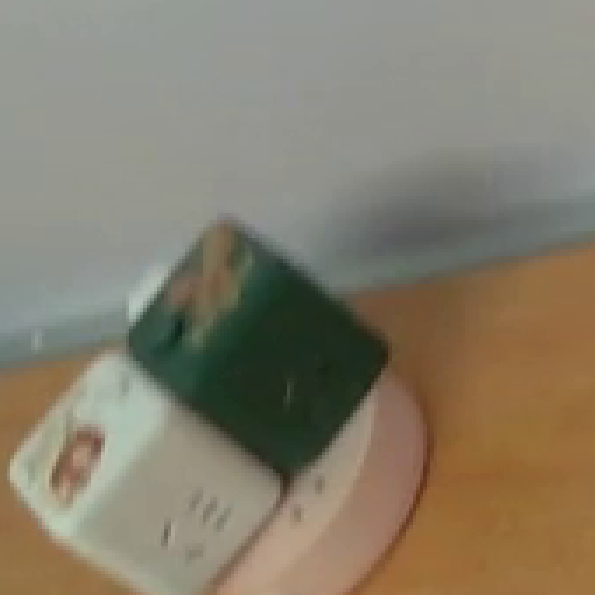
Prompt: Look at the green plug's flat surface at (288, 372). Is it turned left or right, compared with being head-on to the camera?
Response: right

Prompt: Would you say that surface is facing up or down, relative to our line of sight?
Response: down

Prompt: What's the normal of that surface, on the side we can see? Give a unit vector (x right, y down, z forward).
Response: x=0.37, y=0.30, z=-0.88

